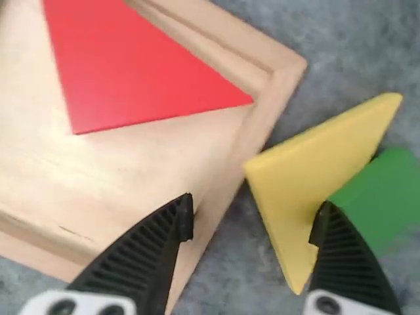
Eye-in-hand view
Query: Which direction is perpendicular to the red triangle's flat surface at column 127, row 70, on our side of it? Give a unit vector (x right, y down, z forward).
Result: x=0.06, y=0.16, z=-0.99
